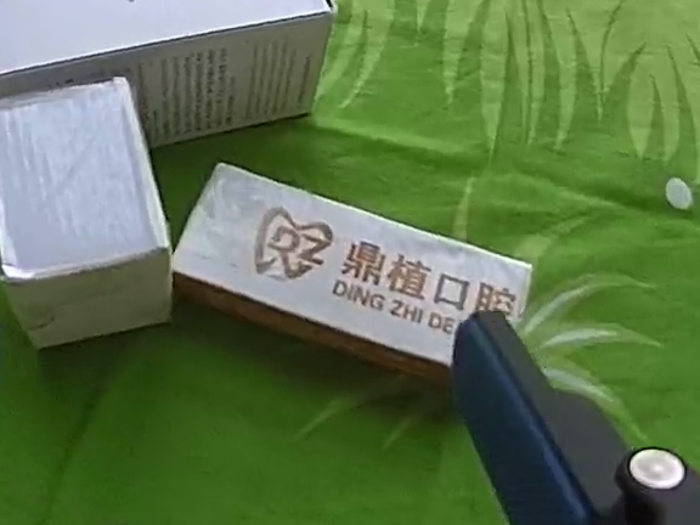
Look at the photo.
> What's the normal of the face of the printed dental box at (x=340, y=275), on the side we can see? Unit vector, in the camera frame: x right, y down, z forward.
[0.17, -0.40, -0.90]
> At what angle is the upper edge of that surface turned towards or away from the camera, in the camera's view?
23° away from the camera
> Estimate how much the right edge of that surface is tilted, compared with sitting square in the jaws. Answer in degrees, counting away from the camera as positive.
1
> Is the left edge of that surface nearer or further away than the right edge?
nearer
